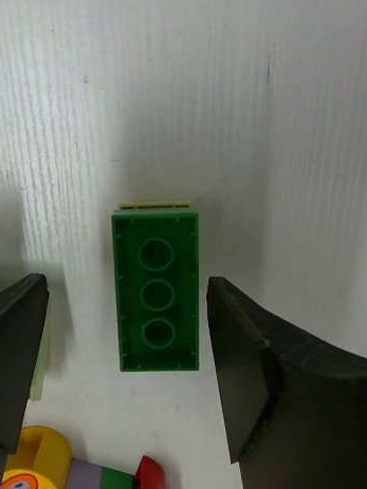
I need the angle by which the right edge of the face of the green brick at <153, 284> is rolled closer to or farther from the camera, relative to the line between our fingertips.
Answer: 0°.
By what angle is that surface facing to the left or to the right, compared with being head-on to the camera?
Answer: 1° to the right.
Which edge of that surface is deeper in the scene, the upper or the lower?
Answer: The lower edge.
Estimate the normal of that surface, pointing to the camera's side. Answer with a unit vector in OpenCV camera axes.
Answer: [0.09, 0.29, -0.95]
